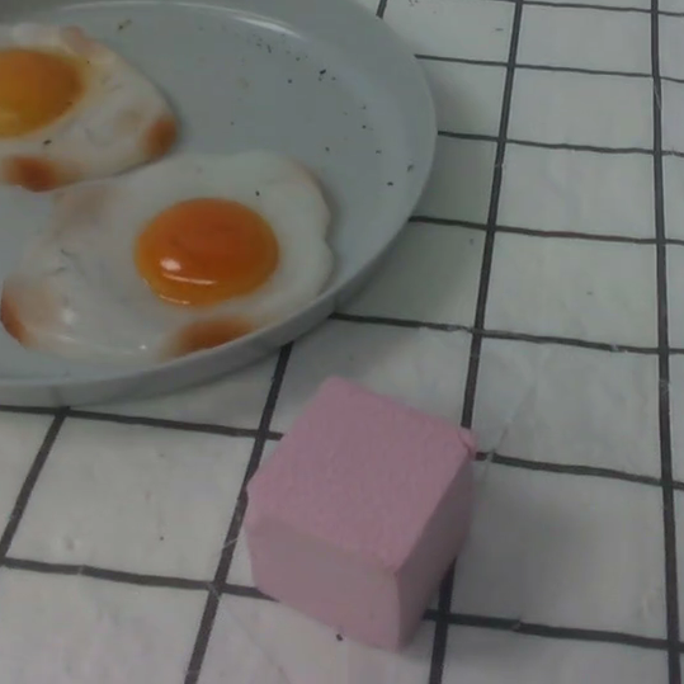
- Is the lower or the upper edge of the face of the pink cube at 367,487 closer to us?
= the lower edge
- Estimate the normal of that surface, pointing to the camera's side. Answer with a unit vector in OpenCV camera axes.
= x=-0.03, y=-0.65, z=-0.76
